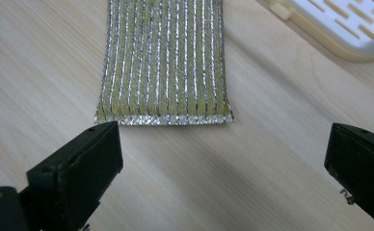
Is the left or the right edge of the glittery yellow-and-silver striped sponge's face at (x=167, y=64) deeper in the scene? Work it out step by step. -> Normal (right, down, forward): [-0.09, -0.21, -0.97]
Result: Left
